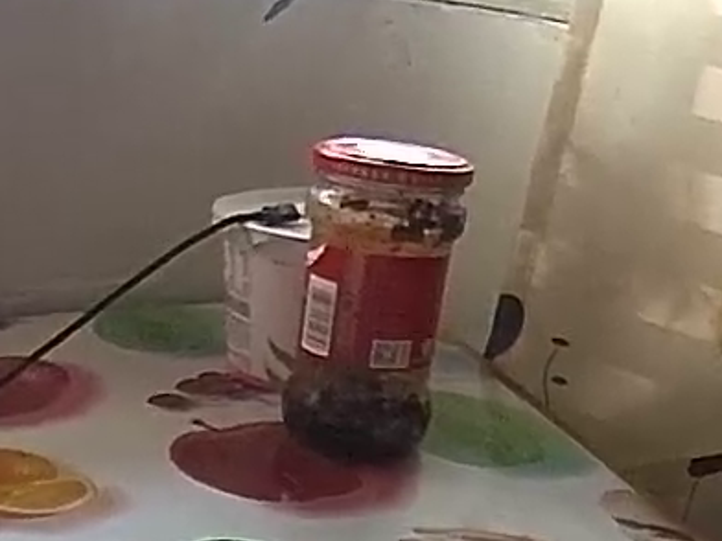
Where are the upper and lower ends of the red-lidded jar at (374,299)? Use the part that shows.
(401,141) and (348,459)
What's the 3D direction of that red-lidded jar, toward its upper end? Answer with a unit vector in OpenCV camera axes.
(0.14, -0.96, -0.24)
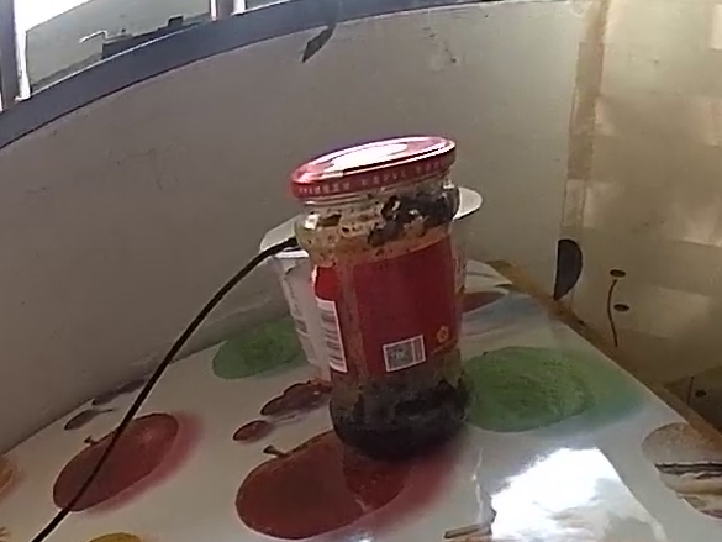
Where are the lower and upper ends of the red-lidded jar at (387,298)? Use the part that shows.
(407,457) and (378,141)
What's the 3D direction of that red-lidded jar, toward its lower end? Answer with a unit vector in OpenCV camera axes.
(0.15, 0.95, 0.29)
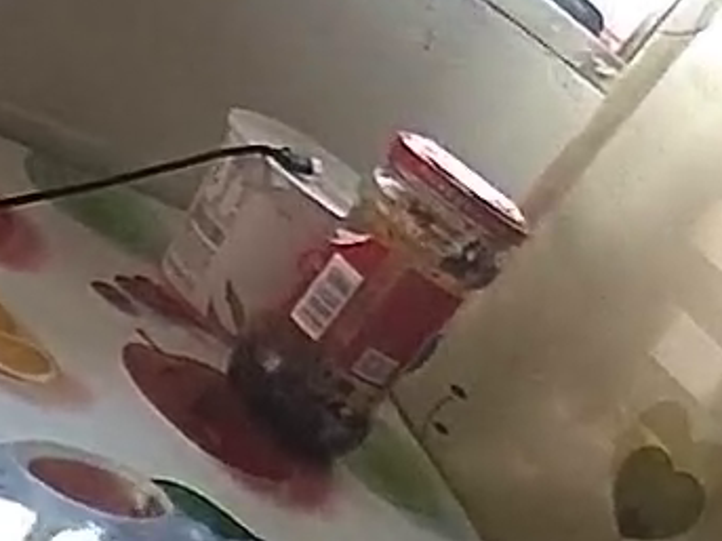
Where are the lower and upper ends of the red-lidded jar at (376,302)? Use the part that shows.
(278,435) and (473,169)
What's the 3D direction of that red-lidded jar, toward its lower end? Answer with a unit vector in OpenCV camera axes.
(-0.57, 0.79, 0.21)
